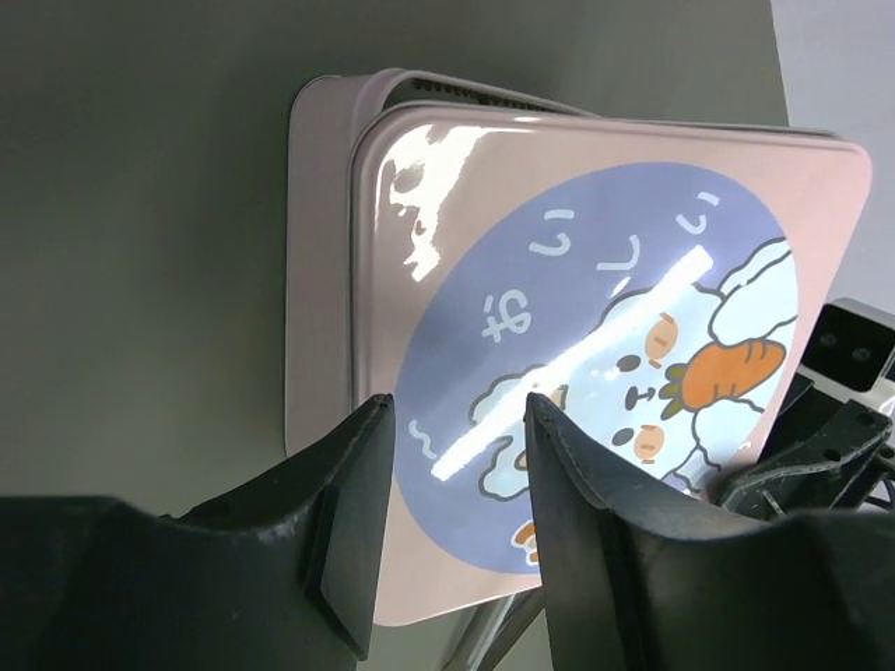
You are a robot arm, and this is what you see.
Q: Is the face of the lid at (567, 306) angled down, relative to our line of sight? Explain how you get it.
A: Normal (right, down, forward): (0.38, 0.40, -0.83)
Result: yes
